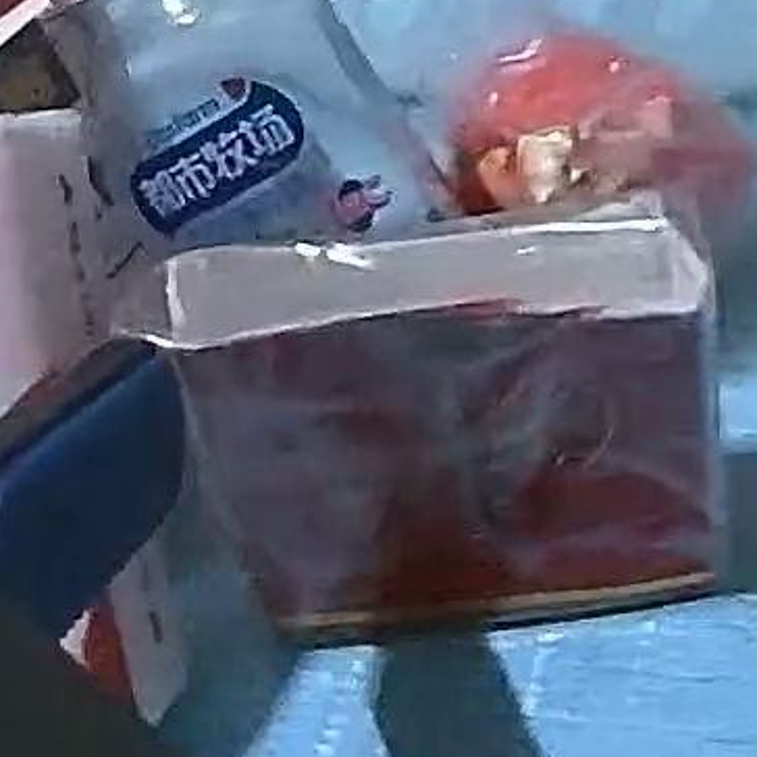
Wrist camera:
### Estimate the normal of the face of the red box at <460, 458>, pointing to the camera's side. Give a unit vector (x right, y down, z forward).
(-0.03, 0.63, -0.78)

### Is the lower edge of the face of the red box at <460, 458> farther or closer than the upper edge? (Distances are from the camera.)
Farther

